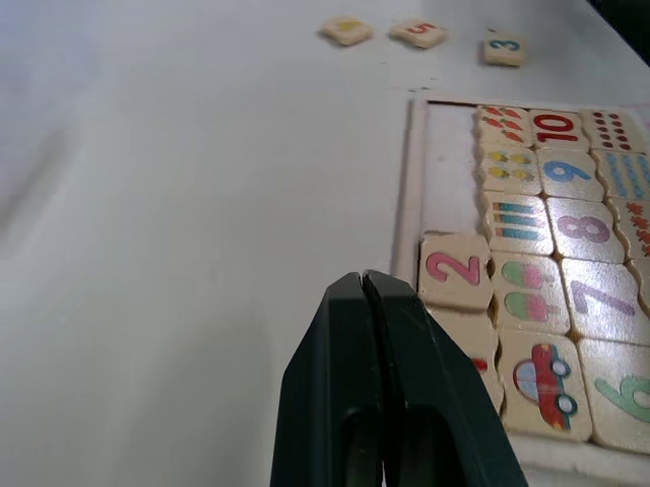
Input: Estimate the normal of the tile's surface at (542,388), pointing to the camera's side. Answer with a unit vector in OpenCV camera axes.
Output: x=-0.04, y=-0.62, z=-0.78
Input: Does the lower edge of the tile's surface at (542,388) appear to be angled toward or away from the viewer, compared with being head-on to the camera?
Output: toward
